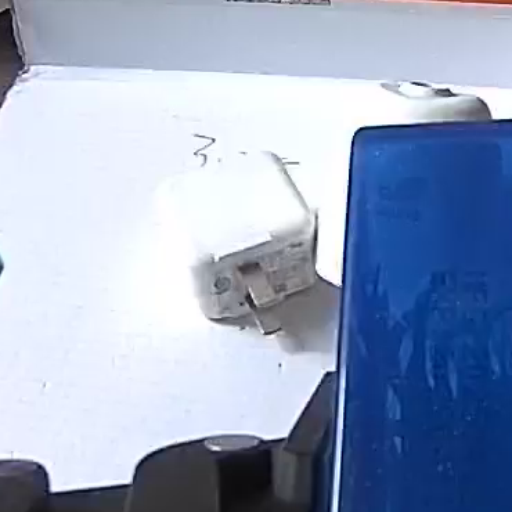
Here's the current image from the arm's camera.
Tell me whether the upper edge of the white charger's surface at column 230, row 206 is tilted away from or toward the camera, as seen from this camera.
Away from the camera
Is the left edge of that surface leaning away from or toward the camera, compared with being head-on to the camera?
Away from the camera
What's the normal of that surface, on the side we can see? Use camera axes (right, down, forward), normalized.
x=-0.15, y=-0.68, z=-0.72
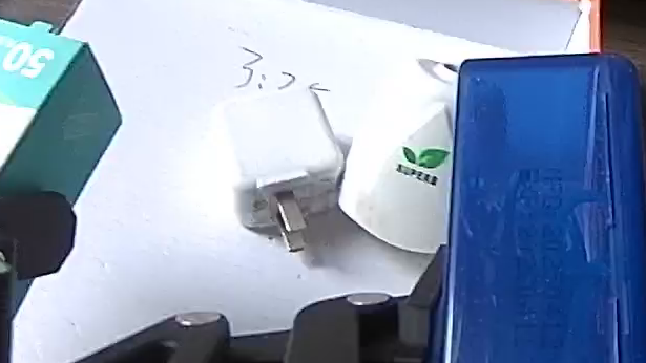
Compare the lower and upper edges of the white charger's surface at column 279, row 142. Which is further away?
The upper edge
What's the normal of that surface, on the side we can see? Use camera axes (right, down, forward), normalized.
x=0.02, y=-0.57, z=-0.82
